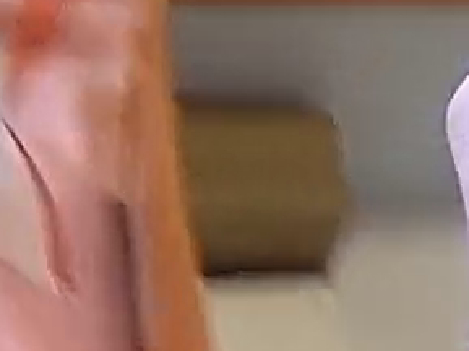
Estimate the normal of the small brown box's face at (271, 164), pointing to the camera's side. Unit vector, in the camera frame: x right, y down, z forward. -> (0.17, -0.55, -0.82)
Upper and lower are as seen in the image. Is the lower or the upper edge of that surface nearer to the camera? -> lower
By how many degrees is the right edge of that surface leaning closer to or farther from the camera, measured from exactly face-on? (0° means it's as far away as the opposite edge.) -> 14 degrees farther
